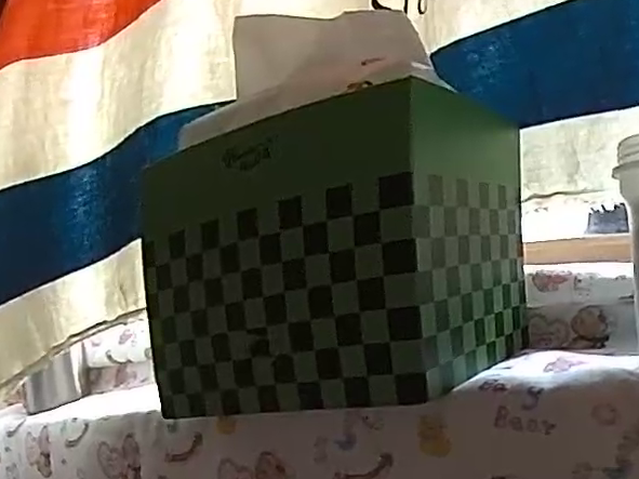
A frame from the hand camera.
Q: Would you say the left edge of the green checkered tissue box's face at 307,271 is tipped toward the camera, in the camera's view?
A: No
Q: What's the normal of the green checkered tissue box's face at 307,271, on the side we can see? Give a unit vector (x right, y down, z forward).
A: x=-0.59, y=0.03, z=-0.81
